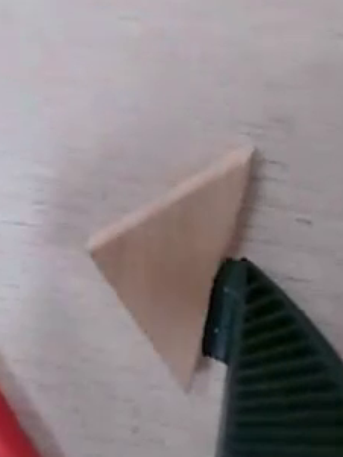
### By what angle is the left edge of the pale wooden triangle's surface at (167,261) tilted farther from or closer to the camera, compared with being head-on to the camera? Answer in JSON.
{"direction": "farther", "degrees": 2}

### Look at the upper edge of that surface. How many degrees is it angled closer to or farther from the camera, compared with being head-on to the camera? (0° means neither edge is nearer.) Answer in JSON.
{"direction": "closer", "degrees": 20}

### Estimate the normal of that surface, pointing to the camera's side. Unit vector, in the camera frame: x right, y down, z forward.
x=-0.02, y=0.30, z=-0.95

